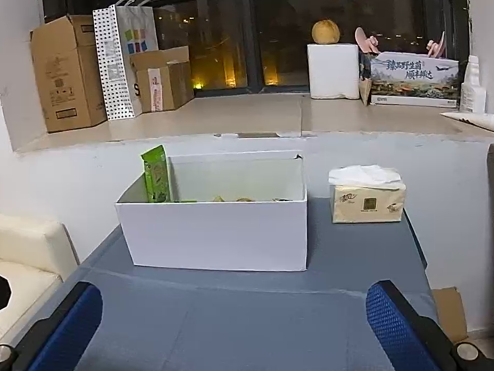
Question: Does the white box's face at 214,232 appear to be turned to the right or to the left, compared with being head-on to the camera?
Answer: To the left.

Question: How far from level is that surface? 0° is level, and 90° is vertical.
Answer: 90°.

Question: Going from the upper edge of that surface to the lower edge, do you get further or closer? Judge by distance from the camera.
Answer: Further.

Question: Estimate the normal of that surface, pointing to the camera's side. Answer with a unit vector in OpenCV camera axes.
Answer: [-0.12, 0.44, -0.89]

